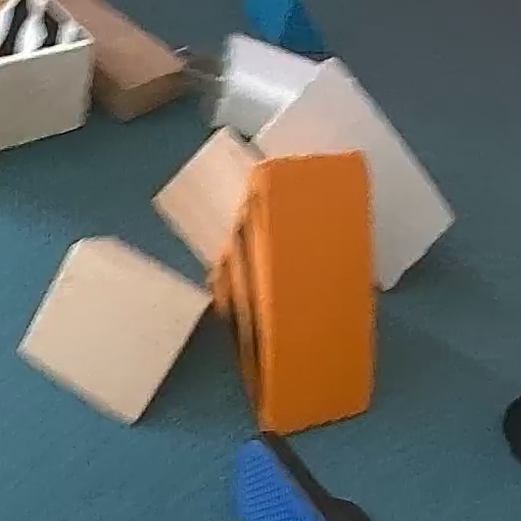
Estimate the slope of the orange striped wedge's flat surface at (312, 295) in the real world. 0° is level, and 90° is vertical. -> 43°
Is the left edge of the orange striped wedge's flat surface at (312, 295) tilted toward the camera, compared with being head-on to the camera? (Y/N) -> Y
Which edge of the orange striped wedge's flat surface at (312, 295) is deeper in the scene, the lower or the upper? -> lower
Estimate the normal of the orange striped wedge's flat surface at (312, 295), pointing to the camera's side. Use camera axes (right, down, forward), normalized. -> [0.41, 0.11, -0.90]
